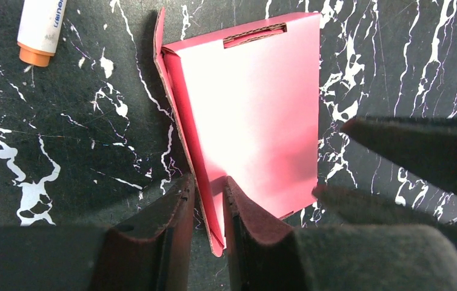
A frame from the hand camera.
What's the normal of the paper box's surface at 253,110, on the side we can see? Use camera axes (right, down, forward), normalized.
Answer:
[0.45, 0.39, -0.80]
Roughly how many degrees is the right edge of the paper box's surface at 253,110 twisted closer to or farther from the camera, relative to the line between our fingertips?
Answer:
farther from the camera by 24°
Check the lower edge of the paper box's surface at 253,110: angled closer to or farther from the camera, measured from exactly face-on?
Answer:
farther from the camera
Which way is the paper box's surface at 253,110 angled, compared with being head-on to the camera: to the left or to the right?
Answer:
to the right
